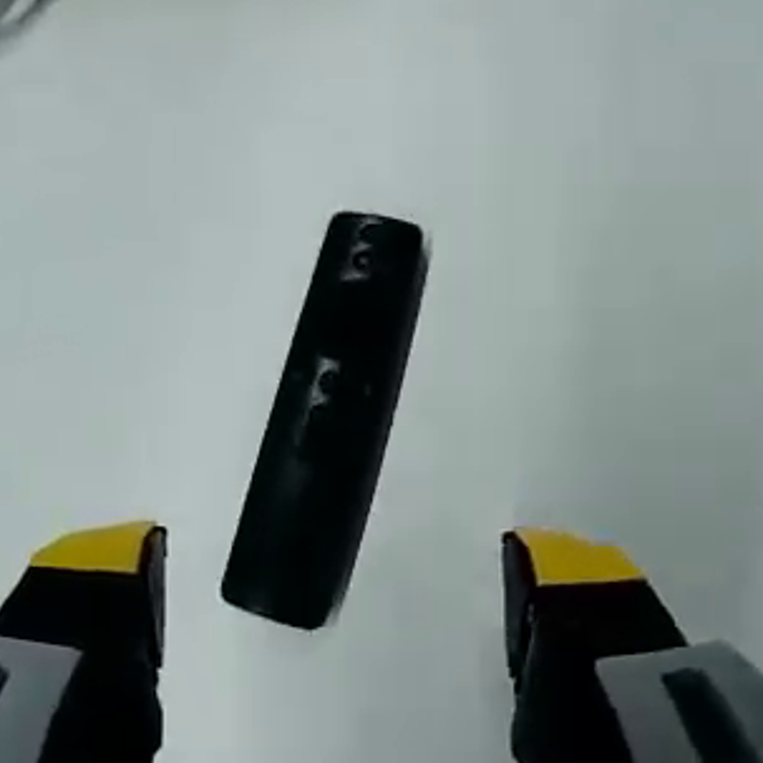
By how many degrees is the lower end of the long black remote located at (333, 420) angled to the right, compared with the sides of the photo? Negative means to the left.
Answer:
-15
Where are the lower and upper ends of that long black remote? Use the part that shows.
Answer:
(277, 622) and (386, 215)
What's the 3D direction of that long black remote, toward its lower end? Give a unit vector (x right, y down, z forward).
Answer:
(-0.23, 0.95, -0.20)
